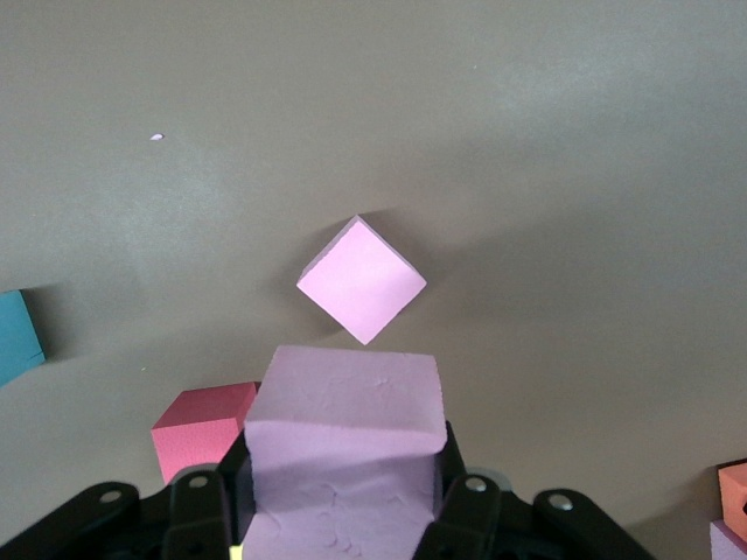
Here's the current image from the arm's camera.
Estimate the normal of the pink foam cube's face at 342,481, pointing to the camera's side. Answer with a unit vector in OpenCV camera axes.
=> (-0.03, 0.24, -0.97)
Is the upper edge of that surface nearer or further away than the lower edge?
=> Nearer.
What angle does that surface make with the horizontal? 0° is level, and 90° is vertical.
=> 5 degrees.
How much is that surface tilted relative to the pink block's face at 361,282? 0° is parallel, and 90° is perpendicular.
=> 5 degrees.
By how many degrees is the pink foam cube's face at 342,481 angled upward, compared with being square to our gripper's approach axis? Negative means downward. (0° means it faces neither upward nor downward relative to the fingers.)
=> -9
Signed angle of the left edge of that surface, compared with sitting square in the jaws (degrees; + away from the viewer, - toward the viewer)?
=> 2
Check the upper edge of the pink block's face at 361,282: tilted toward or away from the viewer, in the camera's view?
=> Toward.
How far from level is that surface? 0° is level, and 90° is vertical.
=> 0 degrees.
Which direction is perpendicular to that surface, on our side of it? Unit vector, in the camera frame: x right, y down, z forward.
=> (0.05, 0.22, -0.98)
